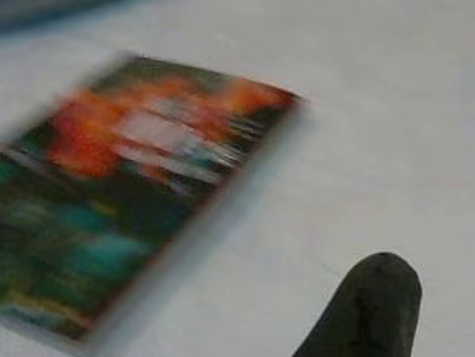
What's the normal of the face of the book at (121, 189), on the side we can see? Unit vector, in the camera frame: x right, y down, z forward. [-0.22, -0.71, -0.67]
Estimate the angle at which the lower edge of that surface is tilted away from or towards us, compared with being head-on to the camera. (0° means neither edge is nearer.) Towards by 48°
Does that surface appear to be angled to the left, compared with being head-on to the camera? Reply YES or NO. YES
